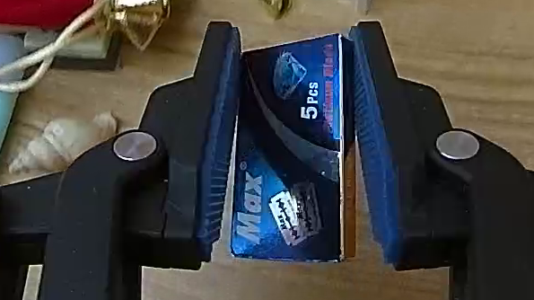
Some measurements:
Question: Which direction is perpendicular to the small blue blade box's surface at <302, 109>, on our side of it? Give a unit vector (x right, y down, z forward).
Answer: [-0.34, -0.27, -0.90]

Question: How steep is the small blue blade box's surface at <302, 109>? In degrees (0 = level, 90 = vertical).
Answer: 15°

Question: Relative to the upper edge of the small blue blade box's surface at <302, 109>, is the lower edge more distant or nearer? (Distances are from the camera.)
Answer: nearer

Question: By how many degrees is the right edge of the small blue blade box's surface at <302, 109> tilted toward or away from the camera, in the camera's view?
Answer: 18° toward

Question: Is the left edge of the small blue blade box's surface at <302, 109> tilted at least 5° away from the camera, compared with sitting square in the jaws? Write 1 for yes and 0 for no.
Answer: 1

